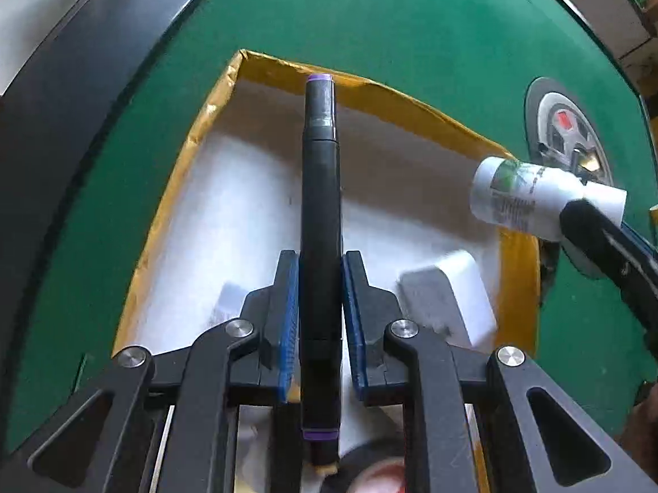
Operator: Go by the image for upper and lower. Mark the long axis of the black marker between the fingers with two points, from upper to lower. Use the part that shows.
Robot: x=319, y=74 and x=321, y=473
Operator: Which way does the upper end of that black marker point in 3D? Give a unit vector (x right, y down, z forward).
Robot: (-0.01, -0.99, 0.17)
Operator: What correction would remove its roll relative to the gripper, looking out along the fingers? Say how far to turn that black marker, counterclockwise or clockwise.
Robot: 0°
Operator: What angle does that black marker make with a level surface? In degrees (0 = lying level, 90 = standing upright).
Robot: 2°
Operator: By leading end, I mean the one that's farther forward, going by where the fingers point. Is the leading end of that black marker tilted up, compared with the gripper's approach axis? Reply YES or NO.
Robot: YES
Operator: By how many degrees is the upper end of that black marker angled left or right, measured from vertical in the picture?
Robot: 0°
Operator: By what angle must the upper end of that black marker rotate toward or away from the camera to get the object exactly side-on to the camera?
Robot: turn it toward the camera by 7°
